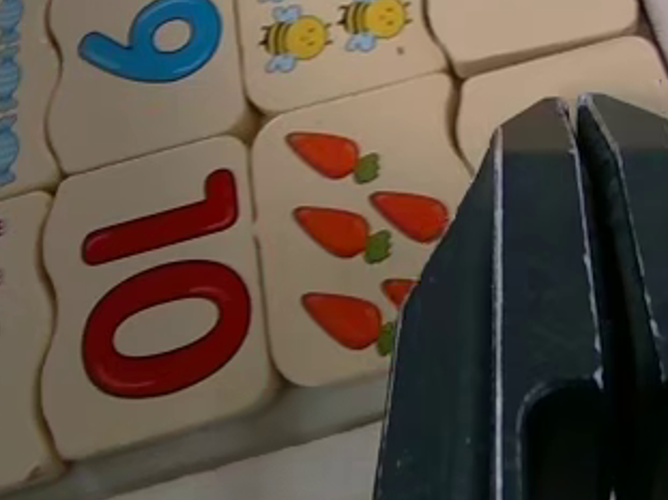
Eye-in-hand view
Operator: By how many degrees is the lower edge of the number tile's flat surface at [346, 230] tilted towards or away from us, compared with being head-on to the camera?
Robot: Towards us by 17 deg
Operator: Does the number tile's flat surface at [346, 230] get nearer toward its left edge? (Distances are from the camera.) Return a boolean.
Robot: False
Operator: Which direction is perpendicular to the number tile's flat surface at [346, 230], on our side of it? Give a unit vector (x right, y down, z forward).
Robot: [-0.27, -0.26, -0.93]
